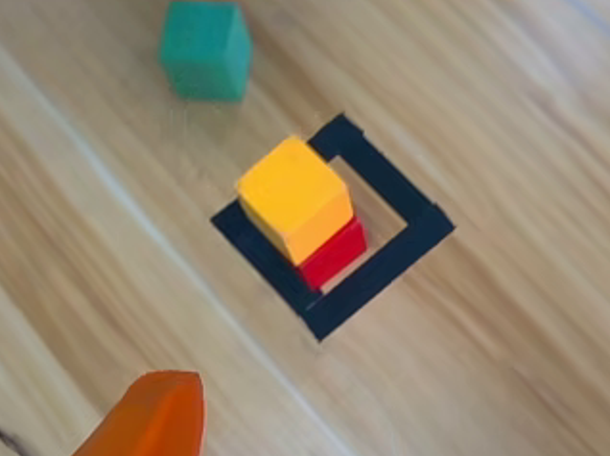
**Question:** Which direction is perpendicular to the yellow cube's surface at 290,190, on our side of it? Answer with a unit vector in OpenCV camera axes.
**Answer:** (-0.16, -0.40, -0.90)

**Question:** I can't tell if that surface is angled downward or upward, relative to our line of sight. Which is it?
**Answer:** Up

